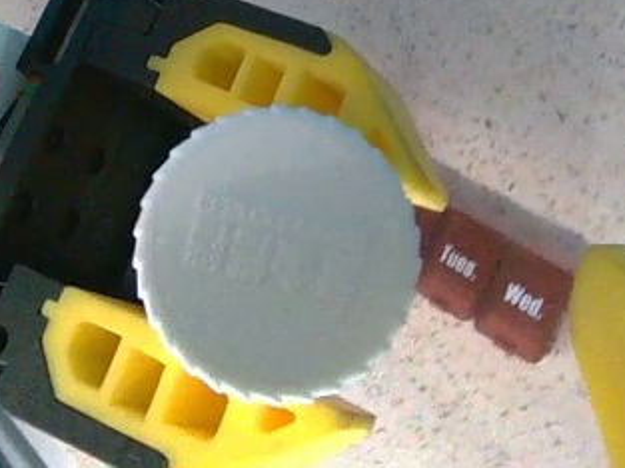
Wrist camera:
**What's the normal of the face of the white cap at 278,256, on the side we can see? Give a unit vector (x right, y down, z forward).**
x=0.04, y=-0.02, z=-1.00

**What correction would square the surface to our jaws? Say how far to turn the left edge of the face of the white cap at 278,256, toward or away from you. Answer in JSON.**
{"turn": "toward", "degrees": 2}

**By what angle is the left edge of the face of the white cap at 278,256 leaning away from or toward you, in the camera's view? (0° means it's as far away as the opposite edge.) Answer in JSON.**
{"direction": "none", "degrees": 0}

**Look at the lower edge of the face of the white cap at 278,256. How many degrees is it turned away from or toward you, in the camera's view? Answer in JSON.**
{"direction": "none", "degrees": 0}

